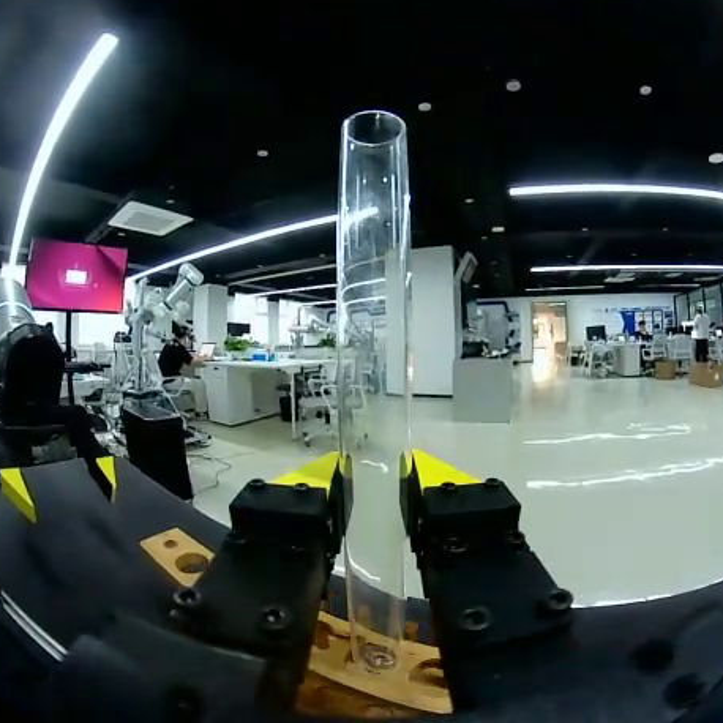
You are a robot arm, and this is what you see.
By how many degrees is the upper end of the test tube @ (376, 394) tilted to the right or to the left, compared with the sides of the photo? 1° left
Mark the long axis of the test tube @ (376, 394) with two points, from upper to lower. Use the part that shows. (376, 111) and (381, 671)
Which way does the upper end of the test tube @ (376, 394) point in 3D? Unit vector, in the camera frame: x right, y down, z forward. [-0.01, -1.00, -0.03]
